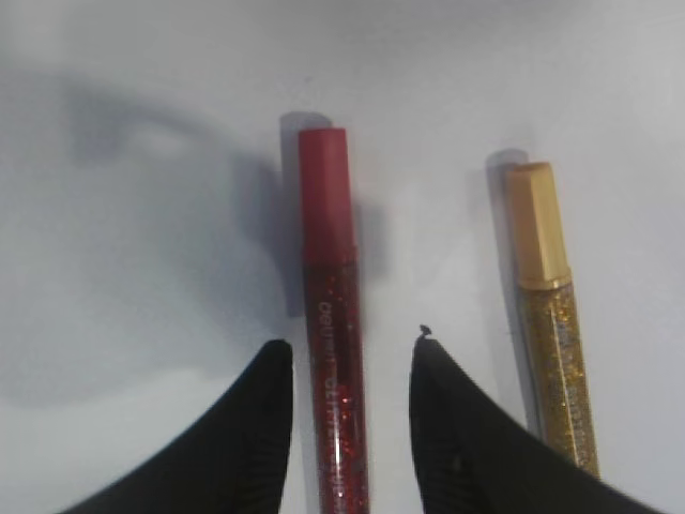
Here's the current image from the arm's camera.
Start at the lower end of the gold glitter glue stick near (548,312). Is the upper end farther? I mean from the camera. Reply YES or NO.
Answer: NO
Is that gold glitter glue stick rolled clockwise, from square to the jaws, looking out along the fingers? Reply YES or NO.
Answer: NO
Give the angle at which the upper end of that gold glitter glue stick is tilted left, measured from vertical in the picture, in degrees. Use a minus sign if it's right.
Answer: 8
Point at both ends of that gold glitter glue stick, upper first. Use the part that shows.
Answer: (528,164) and (572,475)
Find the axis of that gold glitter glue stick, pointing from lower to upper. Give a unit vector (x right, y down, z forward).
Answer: x=-0.23, y=-0.93, z=-0.29
